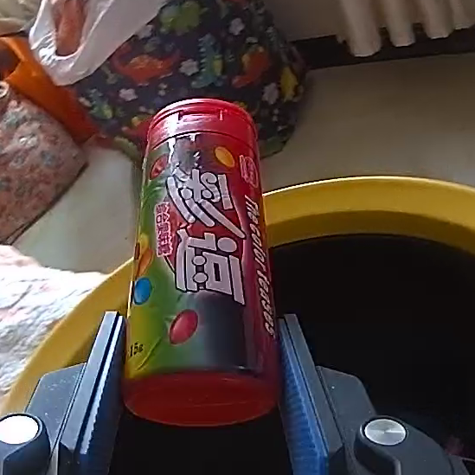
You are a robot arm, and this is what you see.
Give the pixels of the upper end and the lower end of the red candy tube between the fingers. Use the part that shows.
x=199, y=98 and x=203, y=427
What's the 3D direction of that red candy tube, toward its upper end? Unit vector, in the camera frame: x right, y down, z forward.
x=-0.06, y=-0.78, z=0.63
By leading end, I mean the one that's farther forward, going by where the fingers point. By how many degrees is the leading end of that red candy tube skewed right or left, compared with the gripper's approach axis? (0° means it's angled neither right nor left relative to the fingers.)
1 degree left.
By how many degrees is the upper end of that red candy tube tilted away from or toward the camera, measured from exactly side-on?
41 degrees away.
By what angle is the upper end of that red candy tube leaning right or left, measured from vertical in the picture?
1 degree left.
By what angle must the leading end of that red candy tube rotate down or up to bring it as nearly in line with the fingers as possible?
Turn it 32 degrees down.
